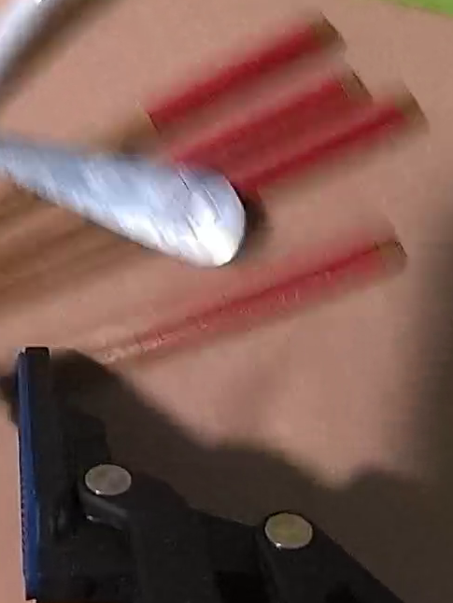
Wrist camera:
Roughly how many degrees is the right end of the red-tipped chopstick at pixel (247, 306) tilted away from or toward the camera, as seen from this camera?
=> 5 deg toward.
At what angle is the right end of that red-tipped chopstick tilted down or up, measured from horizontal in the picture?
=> 21 deg up.
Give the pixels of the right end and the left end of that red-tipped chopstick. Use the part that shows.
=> (400, 242) and (90, 360)
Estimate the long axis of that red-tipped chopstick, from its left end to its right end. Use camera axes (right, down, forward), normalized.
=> (0.94, -0.33, -0.11)
